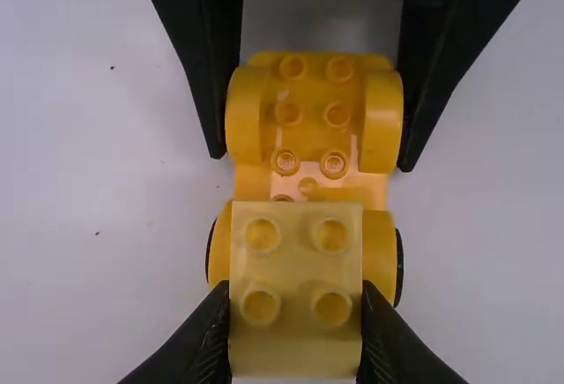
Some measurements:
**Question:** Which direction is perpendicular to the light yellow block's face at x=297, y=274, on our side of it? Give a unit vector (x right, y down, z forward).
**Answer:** x=-0.06, y=-0.09, z=-0.99

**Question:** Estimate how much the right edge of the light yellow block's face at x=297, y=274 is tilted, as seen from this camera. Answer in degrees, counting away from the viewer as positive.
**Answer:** -1

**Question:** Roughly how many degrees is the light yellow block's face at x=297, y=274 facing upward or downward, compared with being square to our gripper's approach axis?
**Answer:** Upward by 34 deg

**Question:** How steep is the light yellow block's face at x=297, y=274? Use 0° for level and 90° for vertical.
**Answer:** 3 deg

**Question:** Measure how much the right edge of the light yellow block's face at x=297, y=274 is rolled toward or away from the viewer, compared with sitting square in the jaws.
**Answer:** Toward the viewer by 2 deg

